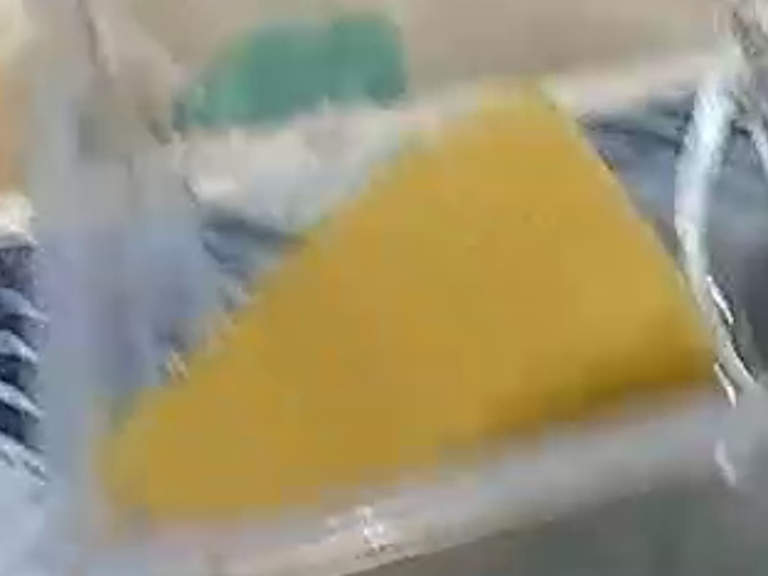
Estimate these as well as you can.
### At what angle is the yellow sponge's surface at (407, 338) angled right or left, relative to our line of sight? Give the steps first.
Normal (right, down, forward): [-0.26, -0.55, -0.79]
Result: Left by 17 degrees.

